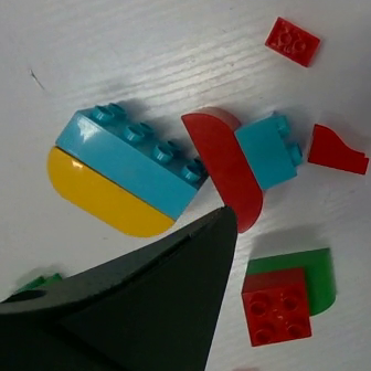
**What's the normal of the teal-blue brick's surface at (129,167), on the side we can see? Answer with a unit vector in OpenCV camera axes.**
(-0.20, 0.24, -0.95)

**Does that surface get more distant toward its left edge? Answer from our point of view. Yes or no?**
Yes

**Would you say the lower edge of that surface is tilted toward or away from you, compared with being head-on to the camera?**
Away from me

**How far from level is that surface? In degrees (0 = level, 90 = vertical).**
2 degrees

